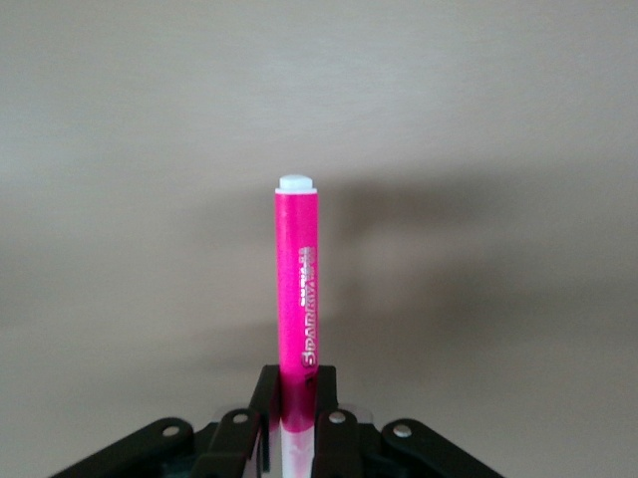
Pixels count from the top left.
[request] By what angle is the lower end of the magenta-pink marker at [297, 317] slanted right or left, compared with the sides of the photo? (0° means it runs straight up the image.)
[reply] 0 degrees
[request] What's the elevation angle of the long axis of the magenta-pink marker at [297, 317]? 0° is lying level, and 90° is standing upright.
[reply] 3 degrees
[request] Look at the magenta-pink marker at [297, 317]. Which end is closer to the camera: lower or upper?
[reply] Upper
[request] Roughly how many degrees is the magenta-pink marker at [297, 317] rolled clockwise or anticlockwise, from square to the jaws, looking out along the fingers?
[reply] 2 degrees clockwise
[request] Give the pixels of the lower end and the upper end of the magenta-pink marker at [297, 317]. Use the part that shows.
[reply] [297, 477] and [297, 175]
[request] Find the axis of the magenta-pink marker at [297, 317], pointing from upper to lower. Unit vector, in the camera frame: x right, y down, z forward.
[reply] [-0.01, 0.98, 0.20]
